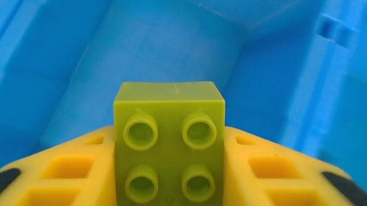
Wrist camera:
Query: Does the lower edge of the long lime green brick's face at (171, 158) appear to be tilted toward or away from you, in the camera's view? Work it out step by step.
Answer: Normal (right, down, forward): x=0.08, y=0.33, z=-0.94
Result: away from me
